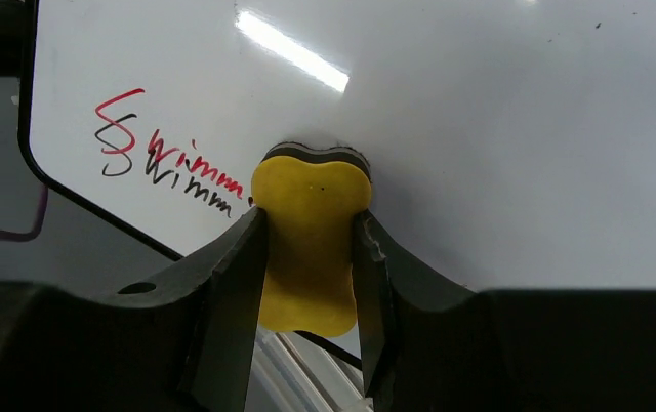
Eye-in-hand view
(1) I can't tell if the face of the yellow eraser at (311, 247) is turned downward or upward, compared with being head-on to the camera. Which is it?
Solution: downward
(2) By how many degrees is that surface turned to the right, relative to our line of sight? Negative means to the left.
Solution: -7
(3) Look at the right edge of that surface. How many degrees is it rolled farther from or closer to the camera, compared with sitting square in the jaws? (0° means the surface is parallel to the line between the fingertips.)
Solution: closer to the camera by 4 deg
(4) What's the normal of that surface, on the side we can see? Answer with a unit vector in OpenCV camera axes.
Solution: (-0.07, 0.42, -0.90)
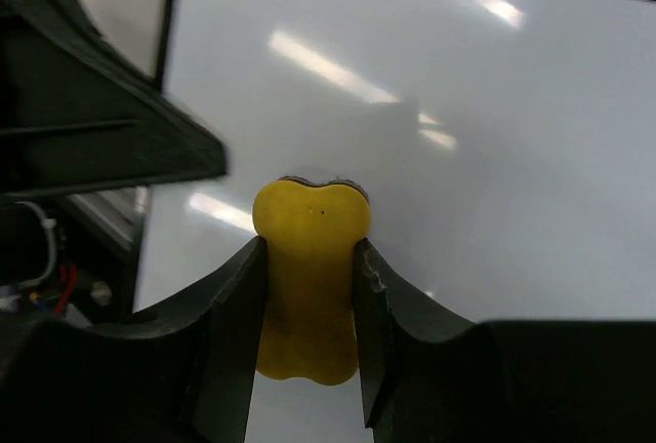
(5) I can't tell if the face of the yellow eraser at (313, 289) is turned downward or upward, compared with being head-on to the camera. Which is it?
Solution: downward
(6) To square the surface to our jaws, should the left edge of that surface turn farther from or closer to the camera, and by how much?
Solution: 0 deg
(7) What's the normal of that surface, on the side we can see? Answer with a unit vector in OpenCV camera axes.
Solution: (0.00, 0.22, -0.98)
